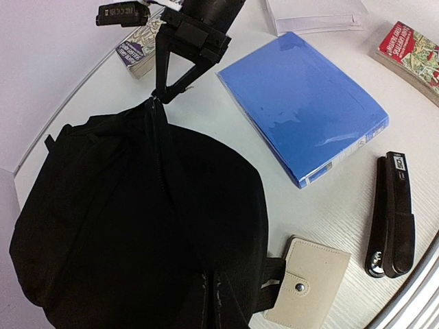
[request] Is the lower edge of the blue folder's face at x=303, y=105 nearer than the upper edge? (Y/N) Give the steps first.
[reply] Normal (right, down, forward): x=-0.30, y=-0.35, z=-0.89
Result: Y
